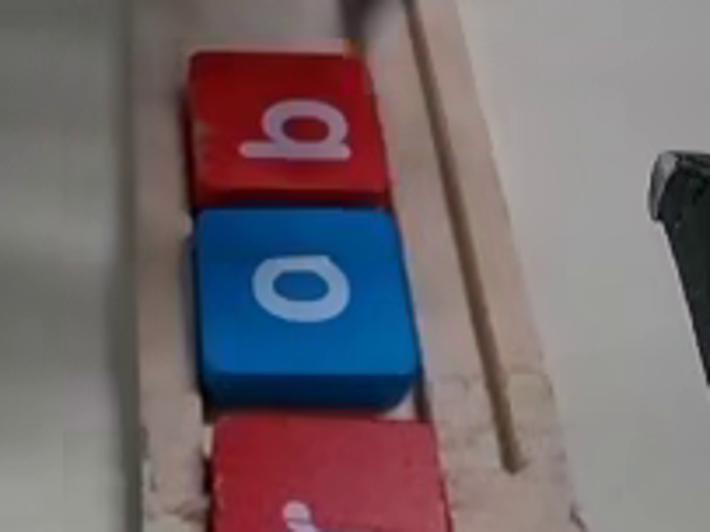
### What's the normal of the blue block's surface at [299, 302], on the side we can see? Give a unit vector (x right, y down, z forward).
(0.15, -0.61, -0.78)

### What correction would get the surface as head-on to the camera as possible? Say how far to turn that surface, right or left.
turn it 9° left

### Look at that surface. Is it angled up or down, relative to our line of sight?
up

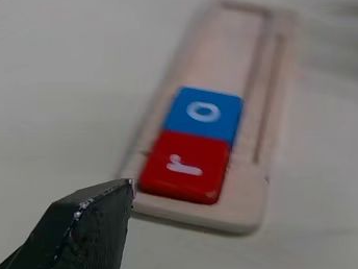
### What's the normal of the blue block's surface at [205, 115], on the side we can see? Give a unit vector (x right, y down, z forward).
(0.02, -0.71, -0.70)

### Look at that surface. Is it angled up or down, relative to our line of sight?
up

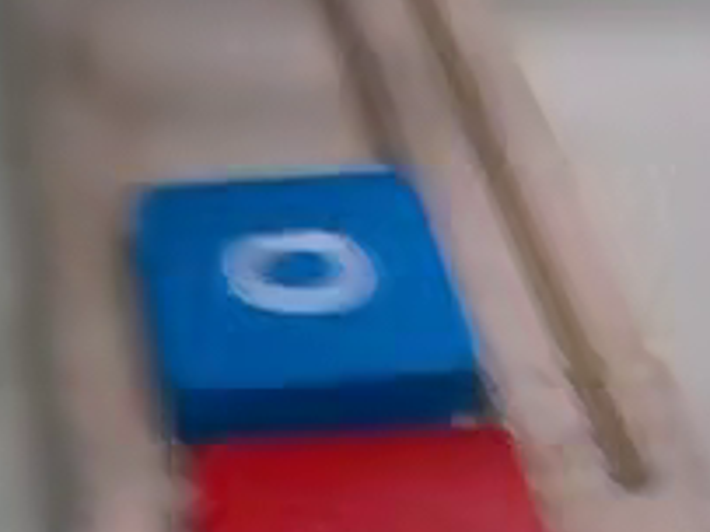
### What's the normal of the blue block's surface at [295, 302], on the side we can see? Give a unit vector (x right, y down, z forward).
(0.11, -0.76, -0.65)

